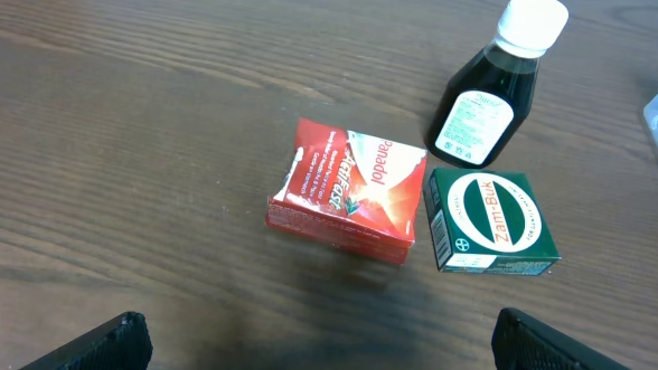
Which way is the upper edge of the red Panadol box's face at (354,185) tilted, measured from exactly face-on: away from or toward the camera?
away from the camera
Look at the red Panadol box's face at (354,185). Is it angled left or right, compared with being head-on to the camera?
right
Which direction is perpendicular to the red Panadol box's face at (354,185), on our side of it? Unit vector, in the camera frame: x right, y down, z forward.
(0.13, -0.51, -0.85)
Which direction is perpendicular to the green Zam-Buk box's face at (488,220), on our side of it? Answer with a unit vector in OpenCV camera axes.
(0.07, -0.57, -0.82)
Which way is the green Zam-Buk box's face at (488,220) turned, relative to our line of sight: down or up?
up
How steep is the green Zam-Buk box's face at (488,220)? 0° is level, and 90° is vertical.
3 deg
